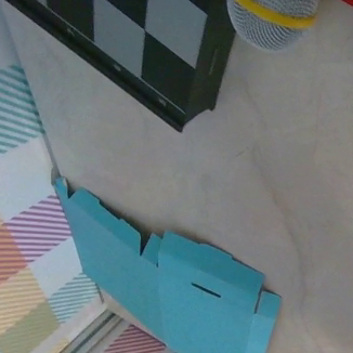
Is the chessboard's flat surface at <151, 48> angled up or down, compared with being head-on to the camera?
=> down
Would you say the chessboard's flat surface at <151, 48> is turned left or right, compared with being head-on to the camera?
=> left
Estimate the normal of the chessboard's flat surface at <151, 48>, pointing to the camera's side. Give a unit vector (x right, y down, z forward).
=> (-0.64, 0.53, -0.56)
